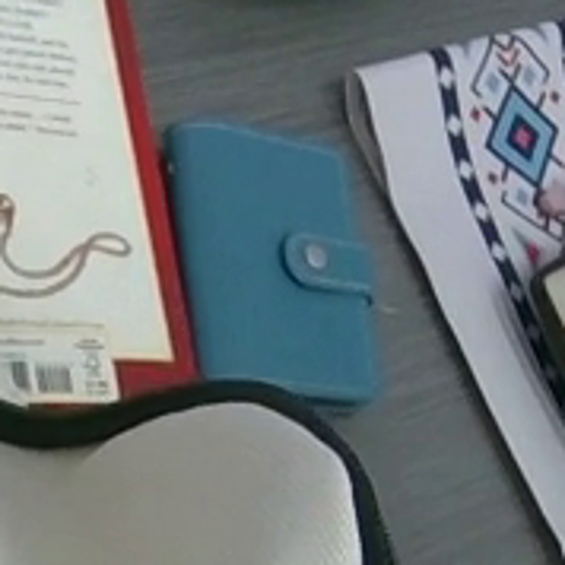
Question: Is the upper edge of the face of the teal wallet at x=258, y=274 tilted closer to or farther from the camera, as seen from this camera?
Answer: Farther from the camera

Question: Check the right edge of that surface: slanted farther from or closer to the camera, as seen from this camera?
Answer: Farther from the camera

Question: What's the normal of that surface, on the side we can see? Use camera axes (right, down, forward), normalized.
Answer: x=0.49, y=-0.46, z=-0.74

